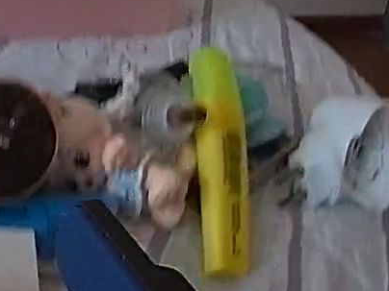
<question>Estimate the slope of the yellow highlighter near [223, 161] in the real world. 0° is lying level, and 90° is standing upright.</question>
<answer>29°</answer>
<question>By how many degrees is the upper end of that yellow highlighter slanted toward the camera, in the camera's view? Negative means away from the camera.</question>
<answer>-21</answer>
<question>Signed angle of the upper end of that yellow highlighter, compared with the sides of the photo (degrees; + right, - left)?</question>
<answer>-3</answer>
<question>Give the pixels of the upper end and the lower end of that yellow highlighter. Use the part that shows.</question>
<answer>[212, 46] and [224, 277]</answer>
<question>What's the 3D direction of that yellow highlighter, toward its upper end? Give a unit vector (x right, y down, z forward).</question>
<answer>x=-0.08, y=-0.92, z=0.38</answer>
